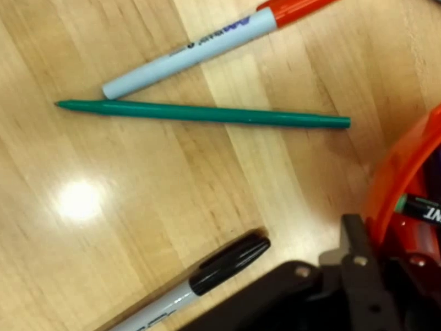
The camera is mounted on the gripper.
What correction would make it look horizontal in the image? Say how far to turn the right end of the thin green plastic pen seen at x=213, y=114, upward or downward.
Turn it up by 4°.
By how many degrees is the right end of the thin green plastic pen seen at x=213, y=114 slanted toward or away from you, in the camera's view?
Toward by 5°.
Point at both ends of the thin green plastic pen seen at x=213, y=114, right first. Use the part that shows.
x=350, y=123 and x=55, y=104
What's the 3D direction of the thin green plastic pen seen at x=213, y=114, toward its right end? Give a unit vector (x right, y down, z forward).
[1.00, 0.04, -0.05]
